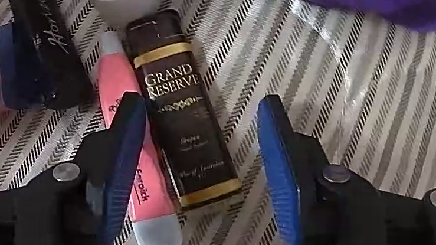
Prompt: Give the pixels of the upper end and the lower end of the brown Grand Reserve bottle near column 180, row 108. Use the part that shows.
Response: column 153, row 13 and column 209, row 203

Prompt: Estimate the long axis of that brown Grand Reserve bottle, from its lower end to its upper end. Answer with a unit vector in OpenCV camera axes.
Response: (-0.30, -0.94, 0.15)

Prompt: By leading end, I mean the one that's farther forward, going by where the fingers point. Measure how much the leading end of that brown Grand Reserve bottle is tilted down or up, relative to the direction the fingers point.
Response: up by 48 degrees

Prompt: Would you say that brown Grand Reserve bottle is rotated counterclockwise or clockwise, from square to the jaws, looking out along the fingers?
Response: counterclockwise

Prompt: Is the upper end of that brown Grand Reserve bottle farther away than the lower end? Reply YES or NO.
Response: YES

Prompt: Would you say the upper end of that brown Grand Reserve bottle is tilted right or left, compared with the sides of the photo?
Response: left

